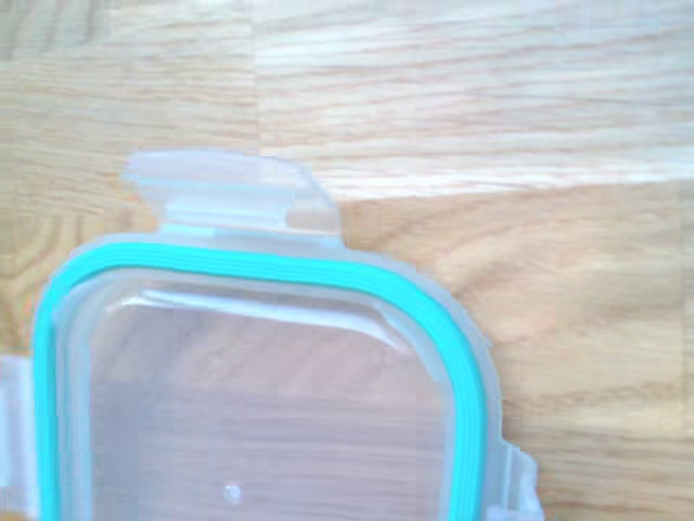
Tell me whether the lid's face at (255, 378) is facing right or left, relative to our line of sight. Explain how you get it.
Normal (right, down, forward): (-0.45, 0.06, -0.89)
Result: Left

